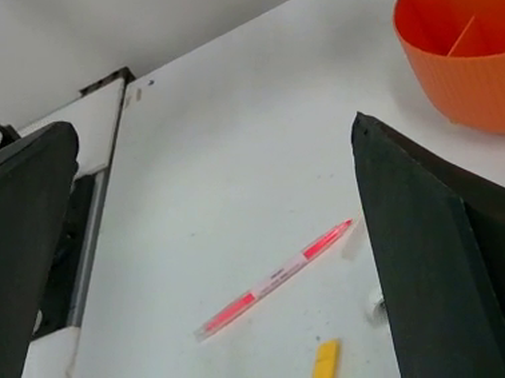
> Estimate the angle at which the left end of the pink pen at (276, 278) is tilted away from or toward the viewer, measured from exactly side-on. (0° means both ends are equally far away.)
6° away
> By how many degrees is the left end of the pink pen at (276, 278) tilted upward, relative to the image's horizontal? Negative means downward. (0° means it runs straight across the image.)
-37
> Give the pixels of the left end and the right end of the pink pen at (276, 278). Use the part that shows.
(197, 338) and (352, 221)
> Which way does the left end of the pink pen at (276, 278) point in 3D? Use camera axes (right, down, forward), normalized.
x=-0.81, y=0.59, z=0.05
